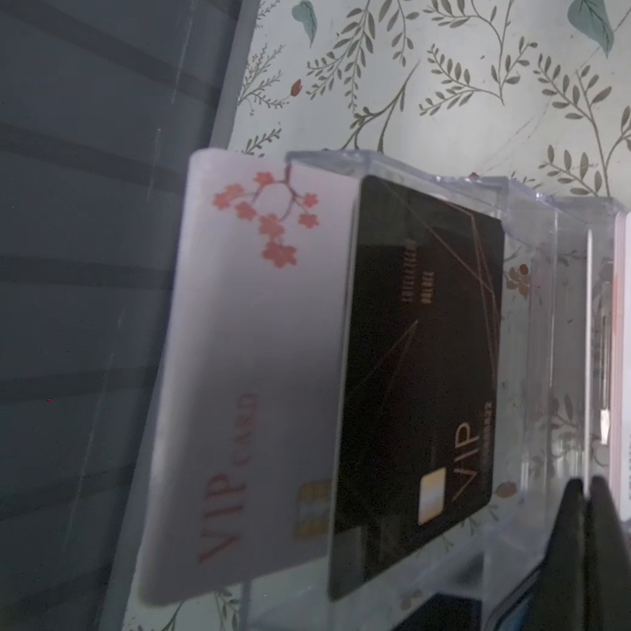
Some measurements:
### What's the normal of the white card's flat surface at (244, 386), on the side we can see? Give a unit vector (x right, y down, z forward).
[0.07, 0.03, -1.00]

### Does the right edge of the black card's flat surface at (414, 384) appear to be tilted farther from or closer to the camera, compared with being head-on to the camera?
Farther from the camera.

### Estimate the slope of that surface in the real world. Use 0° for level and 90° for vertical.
73 degrees.

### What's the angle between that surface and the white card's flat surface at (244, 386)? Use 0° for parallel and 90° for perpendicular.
22 degrees.

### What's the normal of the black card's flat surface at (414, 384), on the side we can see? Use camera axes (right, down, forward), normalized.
[0.44, 0.04, -0.90]

